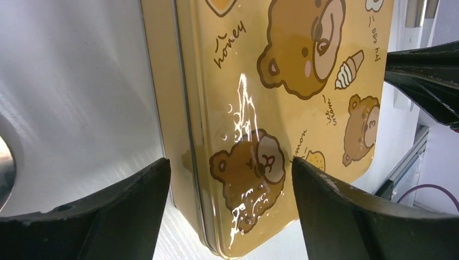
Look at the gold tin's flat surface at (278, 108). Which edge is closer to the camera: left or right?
the left edge

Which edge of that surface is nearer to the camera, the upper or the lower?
the upper edge

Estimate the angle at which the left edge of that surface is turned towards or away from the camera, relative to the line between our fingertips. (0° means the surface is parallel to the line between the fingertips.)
towards the camera by 36°

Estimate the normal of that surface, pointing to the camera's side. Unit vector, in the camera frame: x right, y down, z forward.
[0.58, 0.21, -0.79]

